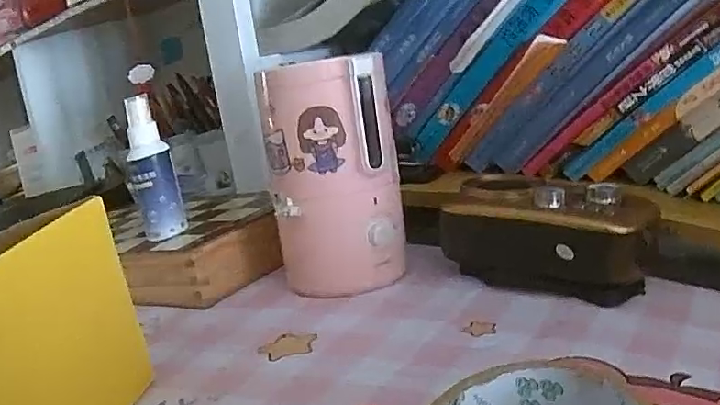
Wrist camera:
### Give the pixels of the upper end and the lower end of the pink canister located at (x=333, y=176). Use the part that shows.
(x=321, y=59) and (x=346, y=295)

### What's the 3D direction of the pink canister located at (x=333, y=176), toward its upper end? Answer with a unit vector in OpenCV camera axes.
x=-0.09, y=-0.97, z=-0.23

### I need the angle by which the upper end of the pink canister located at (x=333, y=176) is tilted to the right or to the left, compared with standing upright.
right by 2 deg

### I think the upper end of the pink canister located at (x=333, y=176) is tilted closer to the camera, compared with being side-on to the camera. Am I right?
yes

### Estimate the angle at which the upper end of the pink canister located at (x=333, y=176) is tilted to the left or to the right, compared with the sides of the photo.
left by 6 deg

